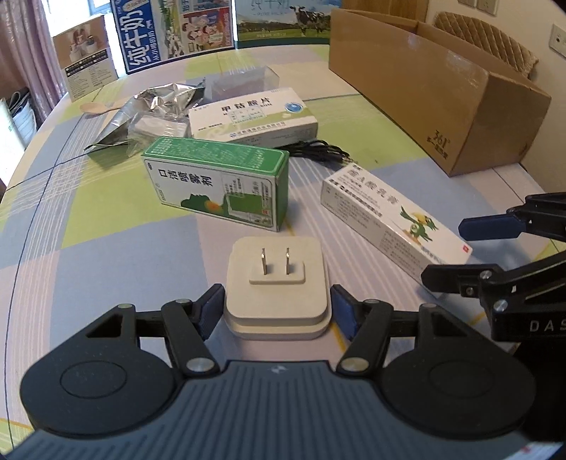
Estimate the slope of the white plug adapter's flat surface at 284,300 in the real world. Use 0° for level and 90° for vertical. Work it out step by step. Normal (right, down, forward): x=-0.02, y=-0.65, z=-0.76
Up: x=0.00, y=-0.58, z=-0.81
Result: 5 degrees
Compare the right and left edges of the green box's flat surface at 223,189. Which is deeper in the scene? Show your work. Normal (right, down, forward): x=-0.29, y=0.75, z=-0.59
Result: Left
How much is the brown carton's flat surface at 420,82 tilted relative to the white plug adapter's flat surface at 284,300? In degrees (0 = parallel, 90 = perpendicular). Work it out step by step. Normal (right, down, forward): x=-0.95, y=0.28, z=-0.13
Other normal: x=-0.02, y=-0.65, z=-0.76
Result: 86 degrees
